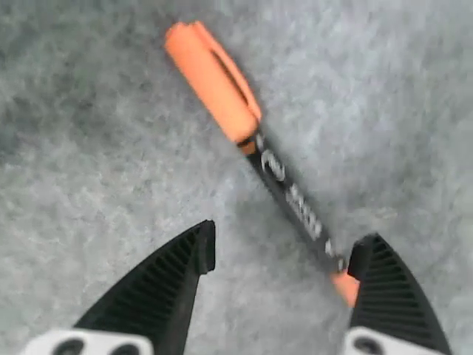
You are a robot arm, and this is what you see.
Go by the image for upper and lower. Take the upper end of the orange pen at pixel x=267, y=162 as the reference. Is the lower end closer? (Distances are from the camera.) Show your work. Ends: lower x=357, y=303; upper x=178, y=21
Axis, upper to lower (right, down, forward): x=0.54, y=0.78, z=0.32
Result: Nope
